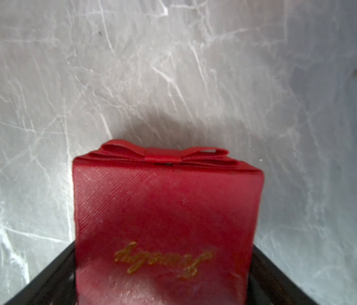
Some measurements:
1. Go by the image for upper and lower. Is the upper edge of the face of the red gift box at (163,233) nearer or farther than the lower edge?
nearer
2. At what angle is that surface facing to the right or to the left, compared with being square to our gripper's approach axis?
2° left
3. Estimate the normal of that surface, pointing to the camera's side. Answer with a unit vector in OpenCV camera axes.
[0.06, 0.14, -0.99]
